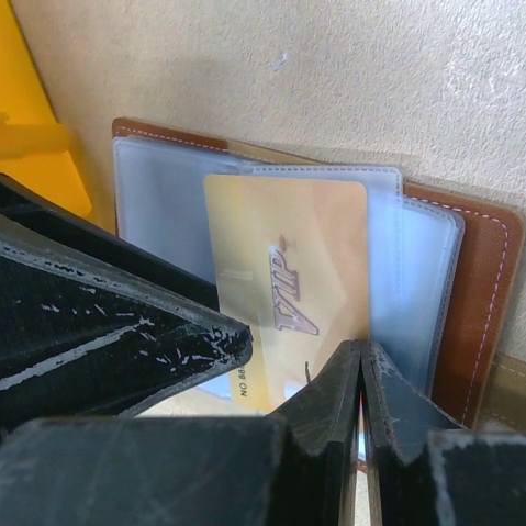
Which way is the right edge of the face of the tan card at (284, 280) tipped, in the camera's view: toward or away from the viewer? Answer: toward the viewer
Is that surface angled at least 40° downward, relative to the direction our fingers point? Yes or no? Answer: no
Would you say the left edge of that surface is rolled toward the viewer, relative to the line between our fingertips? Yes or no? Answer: no
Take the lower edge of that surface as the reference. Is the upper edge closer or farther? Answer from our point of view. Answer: closer
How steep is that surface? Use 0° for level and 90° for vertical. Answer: 6°
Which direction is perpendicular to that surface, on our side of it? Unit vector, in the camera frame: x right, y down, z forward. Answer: [-0.58, 0.27, -0.77]
